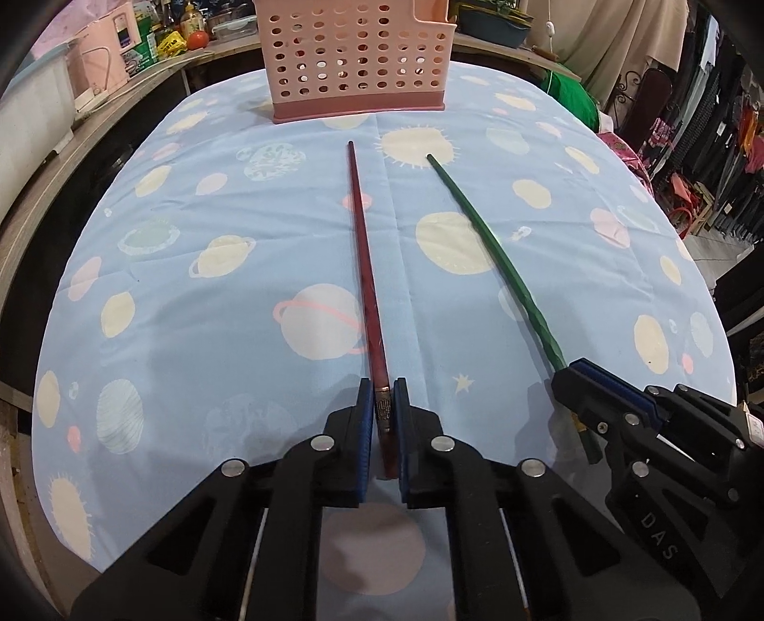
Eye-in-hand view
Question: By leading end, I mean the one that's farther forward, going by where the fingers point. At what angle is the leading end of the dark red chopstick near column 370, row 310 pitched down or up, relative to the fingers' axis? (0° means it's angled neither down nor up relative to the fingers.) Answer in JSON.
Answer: {"direction": "up", "degrees": 47}

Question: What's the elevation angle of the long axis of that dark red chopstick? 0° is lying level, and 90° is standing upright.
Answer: 1 deg

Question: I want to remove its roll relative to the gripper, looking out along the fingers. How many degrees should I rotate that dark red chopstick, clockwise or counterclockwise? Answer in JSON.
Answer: {"turn": "clockwise", "degrees": 10}

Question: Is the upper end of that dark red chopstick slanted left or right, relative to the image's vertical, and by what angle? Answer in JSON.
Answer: {"direction": "left", "degrees": 7}

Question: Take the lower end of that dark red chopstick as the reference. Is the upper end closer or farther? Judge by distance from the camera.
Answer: Farther

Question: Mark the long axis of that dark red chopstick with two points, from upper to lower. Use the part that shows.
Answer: column 350, row 141 and column 393, row 478

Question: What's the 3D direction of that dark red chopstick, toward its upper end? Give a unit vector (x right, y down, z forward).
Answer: x=-0.13, y=-0.88, z=0.46

